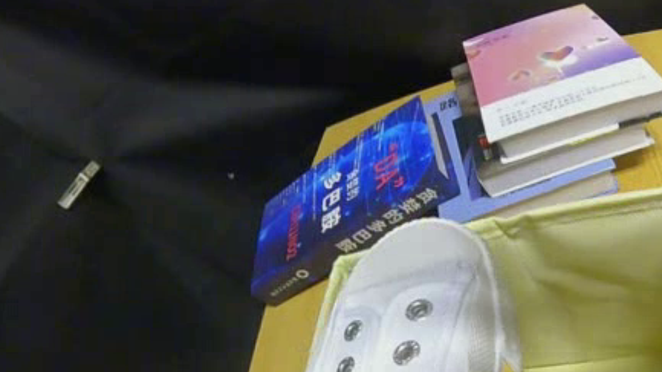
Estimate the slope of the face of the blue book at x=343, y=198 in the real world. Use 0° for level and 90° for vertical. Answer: 9 degrees
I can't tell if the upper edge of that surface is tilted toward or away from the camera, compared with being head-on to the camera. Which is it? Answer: away
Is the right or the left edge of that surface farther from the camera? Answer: left
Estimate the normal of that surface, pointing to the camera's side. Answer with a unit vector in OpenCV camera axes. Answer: [-0.73, -0.54, -0.42]
